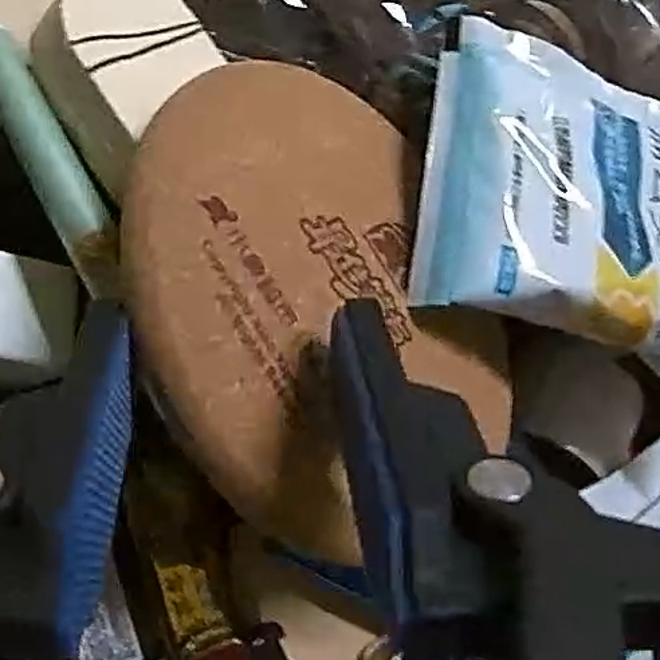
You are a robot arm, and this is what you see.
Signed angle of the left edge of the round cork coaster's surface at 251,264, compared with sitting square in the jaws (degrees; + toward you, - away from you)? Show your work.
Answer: Normal (right, down, forward): [0.58, -0.32, -0.75]
Line between the fingertips: [0.99, -0.01, 0.14]
Result: 28
